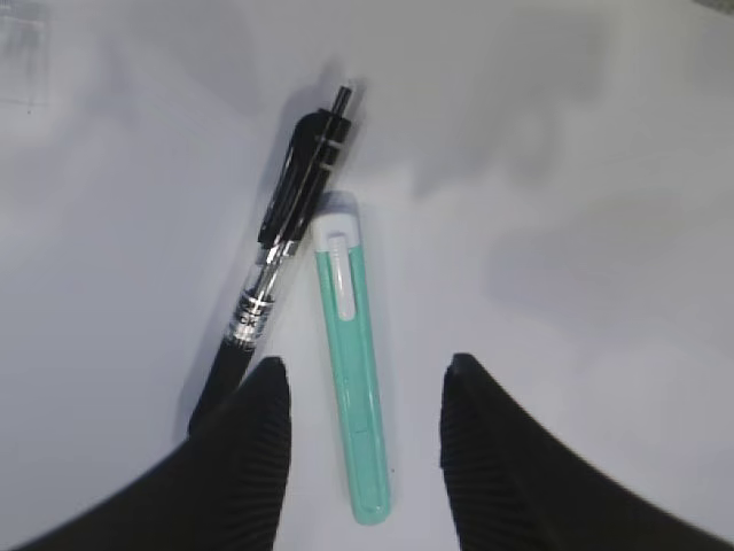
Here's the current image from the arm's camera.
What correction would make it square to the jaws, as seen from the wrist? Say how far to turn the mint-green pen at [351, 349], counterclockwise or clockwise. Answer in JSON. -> {"turn": "CW", "degrees": 7}
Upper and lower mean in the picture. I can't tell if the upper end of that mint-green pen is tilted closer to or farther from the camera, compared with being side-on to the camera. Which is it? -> Closer
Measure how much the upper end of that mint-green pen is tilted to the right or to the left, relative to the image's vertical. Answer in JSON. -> {"direction": "left", "degrees": 8}
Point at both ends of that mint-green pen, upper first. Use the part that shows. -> [330, 193] and [374, 523]
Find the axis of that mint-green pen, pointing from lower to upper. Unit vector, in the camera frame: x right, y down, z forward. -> (-0.11, -0.92, -0.37)
